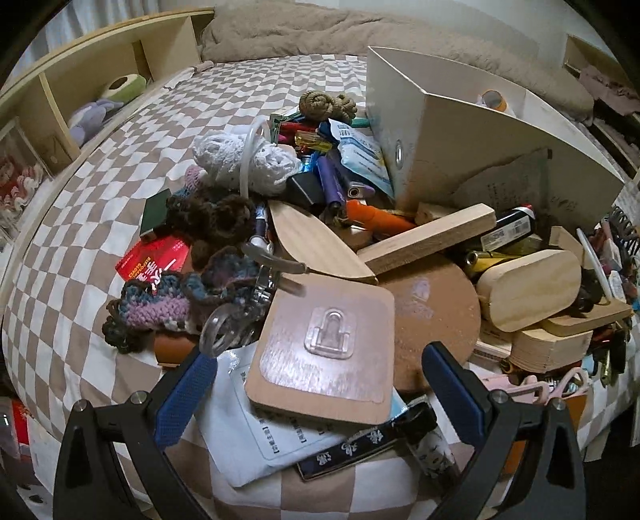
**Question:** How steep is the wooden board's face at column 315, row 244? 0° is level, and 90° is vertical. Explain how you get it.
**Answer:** Normal (right, down, forward): (-0.08, -0.59, -0.80)
Up: (-0.02, -0.57, -0.82)
Result: 4 deg.

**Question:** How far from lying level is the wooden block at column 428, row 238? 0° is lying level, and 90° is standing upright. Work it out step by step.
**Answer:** Ends: right column 494, row 211; left column 361, row 265
Axis, left to right (right, down, forward): (0.90, -0.37, -0.21)
Up: (-0.02, -0.57, -0.82)
Result: 22 deg.

